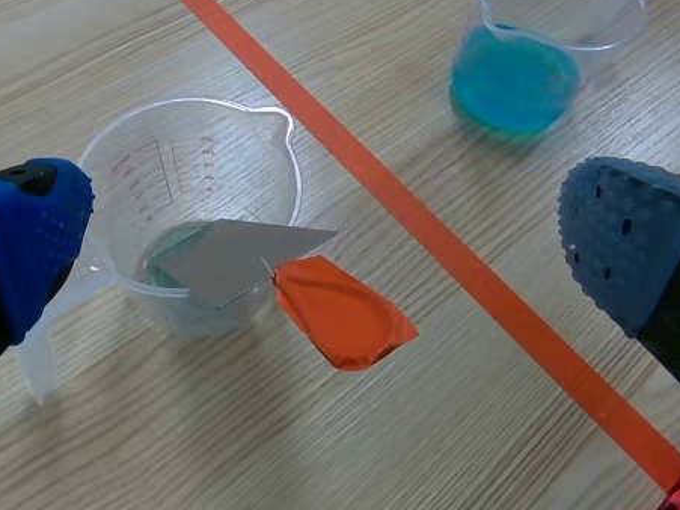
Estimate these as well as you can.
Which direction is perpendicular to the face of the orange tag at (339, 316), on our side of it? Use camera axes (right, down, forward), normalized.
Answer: [-0.33, -0.72, -0.61]
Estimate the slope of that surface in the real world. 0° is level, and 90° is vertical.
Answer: 35°
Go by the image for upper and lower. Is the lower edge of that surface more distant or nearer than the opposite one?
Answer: nearer
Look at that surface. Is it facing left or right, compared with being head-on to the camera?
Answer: left
